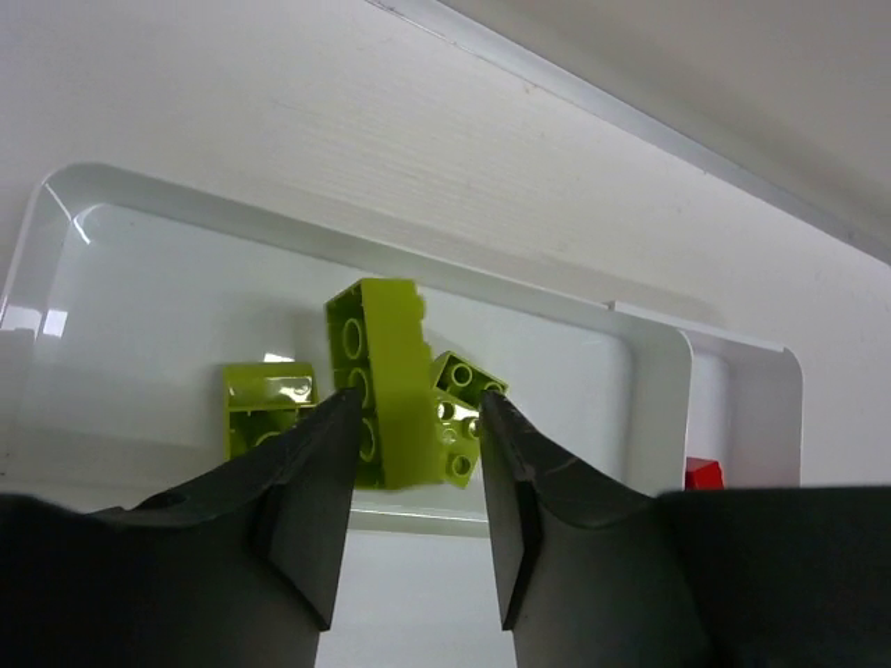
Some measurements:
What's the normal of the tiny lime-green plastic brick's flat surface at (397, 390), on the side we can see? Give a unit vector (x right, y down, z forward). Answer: [0.33, -0.32, -0.89]
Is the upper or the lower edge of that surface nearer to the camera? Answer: the lower edge
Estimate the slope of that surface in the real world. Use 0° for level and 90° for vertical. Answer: 14 degrees
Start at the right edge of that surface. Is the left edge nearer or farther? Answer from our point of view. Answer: nearer
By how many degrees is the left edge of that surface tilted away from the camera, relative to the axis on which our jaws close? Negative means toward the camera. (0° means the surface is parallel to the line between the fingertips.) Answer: -20
